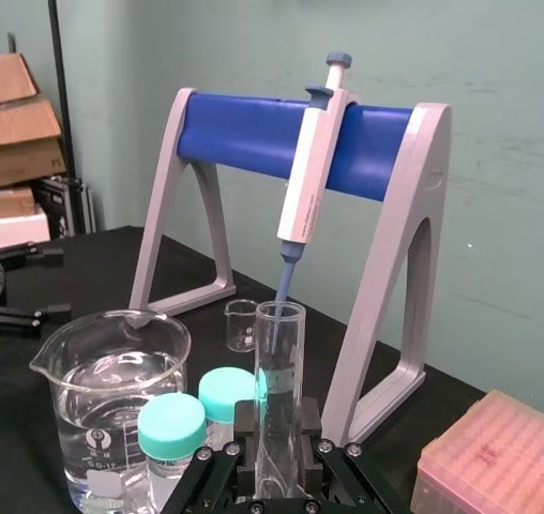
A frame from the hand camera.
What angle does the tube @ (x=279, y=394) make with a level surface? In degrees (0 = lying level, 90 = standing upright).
76 deg
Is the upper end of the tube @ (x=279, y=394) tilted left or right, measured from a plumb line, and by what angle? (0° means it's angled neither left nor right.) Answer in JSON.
{"direction": "left", "degrees": 2}
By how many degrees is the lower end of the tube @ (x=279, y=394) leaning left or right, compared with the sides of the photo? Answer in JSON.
{"direction": "left", "degrees": 3}
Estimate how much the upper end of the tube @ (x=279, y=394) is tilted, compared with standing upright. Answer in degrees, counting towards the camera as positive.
-14
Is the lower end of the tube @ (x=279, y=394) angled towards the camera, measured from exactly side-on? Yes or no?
no
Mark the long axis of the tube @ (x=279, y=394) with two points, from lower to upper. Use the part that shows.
(x=273, y=498) and (x=284, y=302)
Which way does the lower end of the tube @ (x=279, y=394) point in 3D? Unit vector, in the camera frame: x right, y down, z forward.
x=-0.05, y=0.99, z=0.12
